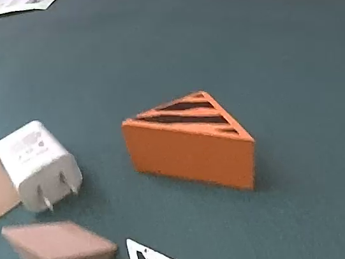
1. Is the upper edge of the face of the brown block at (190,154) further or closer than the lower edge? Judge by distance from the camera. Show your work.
Normal (right, down, forward): (-0.37, 0.59, -0.72)
Result: Closer.
